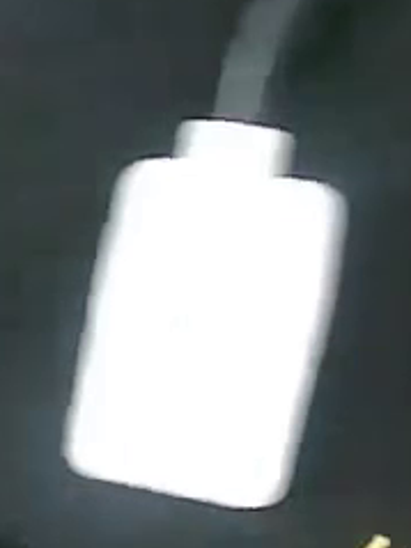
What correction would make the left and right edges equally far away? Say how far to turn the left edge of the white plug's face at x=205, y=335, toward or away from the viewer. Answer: Turn it away from the viewer by 8°
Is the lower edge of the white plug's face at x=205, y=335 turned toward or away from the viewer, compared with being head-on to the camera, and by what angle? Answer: Toward by 2°
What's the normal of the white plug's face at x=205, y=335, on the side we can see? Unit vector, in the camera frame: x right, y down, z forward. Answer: (0.14, -0.09, -0.99)
